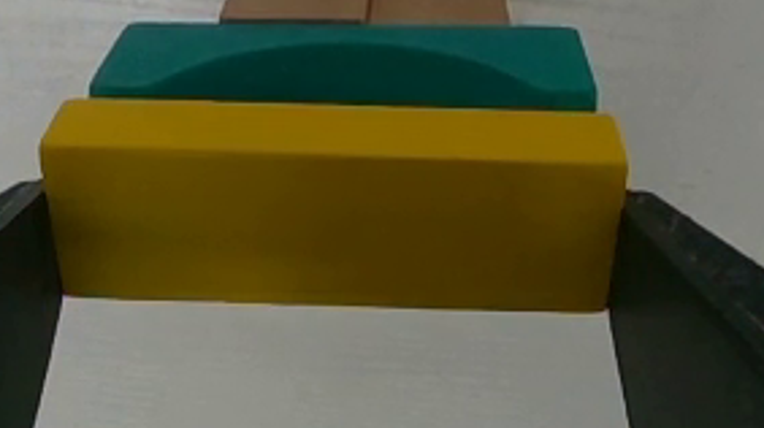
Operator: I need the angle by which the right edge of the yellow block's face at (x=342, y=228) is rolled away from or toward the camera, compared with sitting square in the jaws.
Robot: 2° toward the camera
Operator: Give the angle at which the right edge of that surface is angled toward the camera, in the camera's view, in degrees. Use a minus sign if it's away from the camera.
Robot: 4
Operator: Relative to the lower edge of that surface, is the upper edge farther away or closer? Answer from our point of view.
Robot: closer
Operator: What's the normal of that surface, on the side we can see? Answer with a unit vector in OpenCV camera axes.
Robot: [-0.03, 0.54, -0.84]
